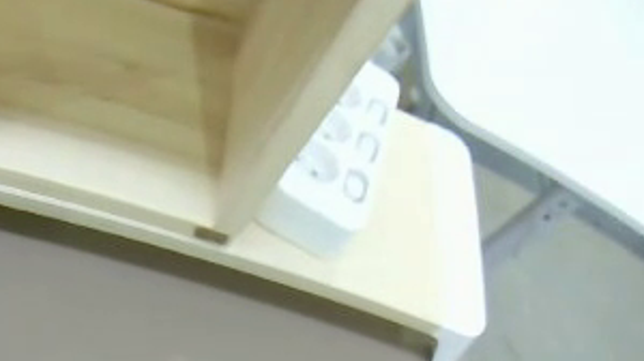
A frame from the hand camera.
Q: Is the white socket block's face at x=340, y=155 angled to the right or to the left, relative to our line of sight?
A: right
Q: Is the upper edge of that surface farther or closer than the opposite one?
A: farther
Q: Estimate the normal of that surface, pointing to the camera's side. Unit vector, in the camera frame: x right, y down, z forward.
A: [0.47, -0.56, -0.68]
